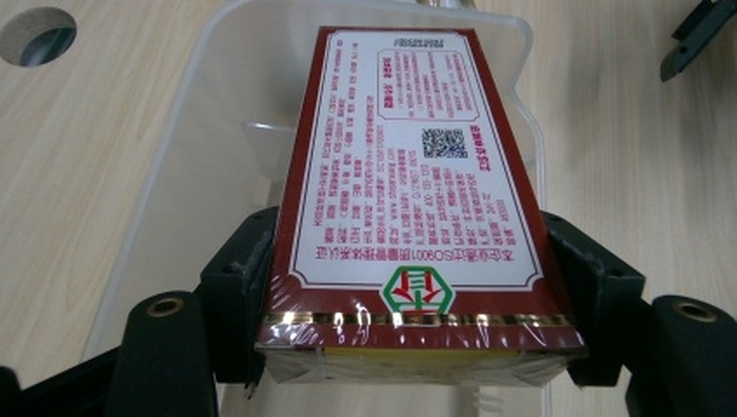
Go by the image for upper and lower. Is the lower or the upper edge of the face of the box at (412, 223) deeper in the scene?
The upper edge.
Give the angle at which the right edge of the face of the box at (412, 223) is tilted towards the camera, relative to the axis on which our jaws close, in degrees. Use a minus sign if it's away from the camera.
0
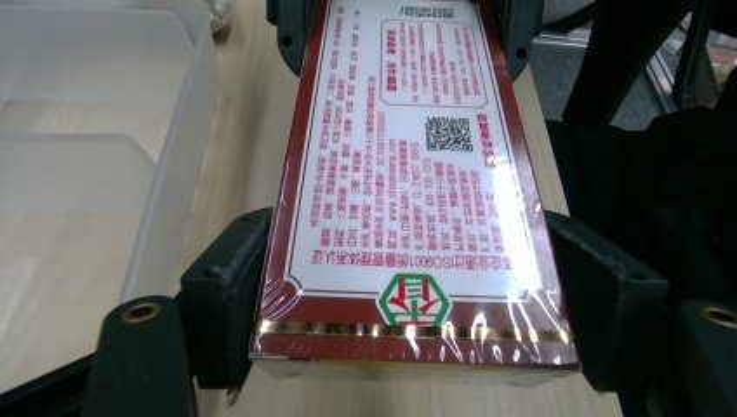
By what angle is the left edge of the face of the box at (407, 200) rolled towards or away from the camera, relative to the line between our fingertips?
2 degrees towards the camera.
